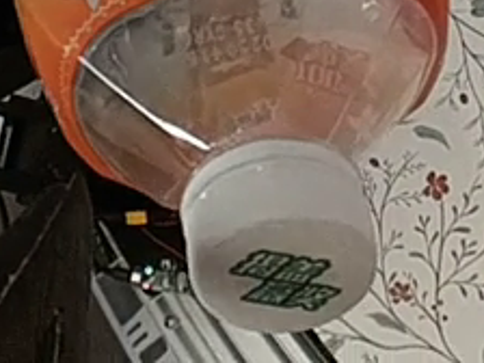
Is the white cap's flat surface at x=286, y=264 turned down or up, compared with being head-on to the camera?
down
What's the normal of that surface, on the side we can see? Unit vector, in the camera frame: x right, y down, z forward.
[0.07, 0.58, -0.81]
